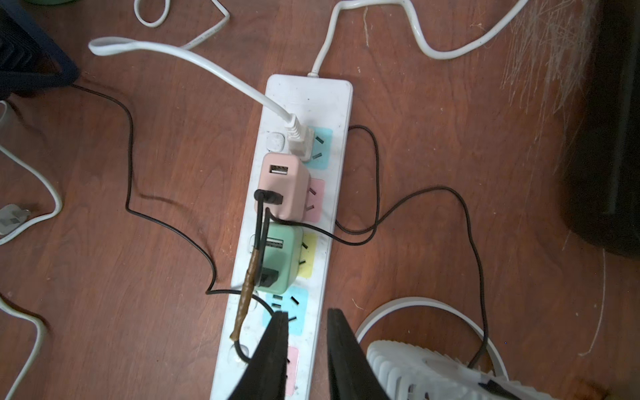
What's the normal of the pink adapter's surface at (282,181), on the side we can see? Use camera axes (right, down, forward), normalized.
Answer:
(-0.06, -0.15, -0.99)
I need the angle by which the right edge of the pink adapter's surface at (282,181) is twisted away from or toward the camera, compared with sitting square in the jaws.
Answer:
5 degrees toward
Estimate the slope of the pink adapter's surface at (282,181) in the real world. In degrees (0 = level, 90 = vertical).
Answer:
2 degrees
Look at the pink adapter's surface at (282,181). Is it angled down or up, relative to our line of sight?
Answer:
up
